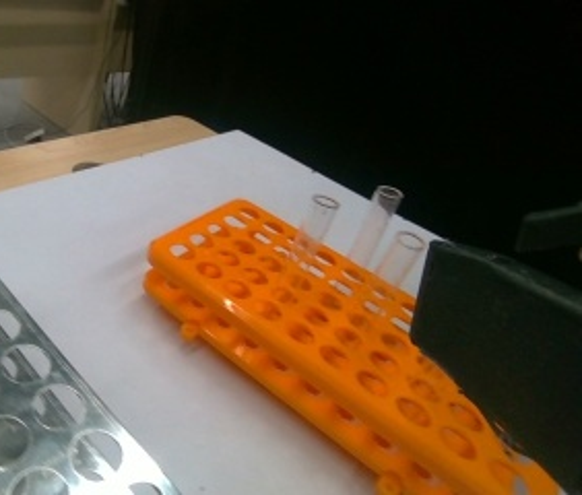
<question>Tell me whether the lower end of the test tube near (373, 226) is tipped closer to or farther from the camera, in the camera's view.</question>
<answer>Farther.</answer>
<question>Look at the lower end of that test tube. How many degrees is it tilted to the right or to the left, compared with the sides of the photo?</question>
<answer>25° left.</answer>
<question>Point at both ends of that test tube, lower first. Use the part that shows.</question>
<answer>(356, 264) and (392, 187)</answer>
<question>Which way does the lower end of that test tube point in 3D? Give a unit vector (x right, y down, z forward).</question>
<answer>x=-0.25, y=0.78, z=0.58</answer>
